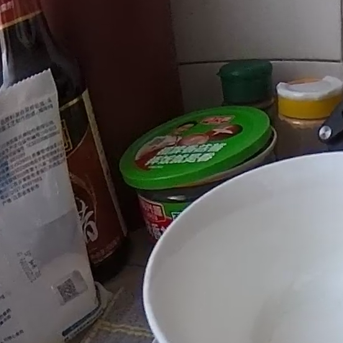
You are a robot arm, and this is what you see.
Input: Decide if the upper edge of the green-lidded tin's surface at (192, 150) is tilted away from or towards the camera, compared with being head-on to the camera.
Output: away from the camera
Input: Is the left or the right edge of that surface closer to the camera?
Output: the right edge
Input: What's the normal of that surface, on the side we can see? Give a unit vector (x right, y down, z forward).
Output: x=-0.31, y=-0.85, z=-0.42
